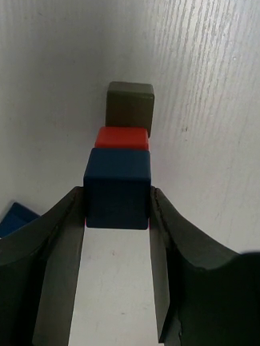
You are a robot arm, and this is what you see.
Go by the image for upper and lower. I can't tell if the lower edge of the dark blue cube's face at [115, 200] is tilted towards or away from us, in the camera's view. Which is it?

away from us

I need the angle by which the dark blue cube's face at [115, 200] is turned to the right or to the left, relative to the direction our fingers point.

0 deg

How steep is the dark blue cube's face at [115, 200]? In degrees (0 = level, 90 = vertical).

3 deg

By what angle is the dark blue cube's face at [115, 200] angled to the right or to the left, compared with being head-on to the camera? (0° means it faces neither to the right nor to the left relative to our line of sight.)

3 deg to the left

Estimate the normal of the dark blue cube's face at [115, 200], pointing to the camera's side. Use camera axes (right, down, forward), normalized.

[0.00, 0.50, -0.87]

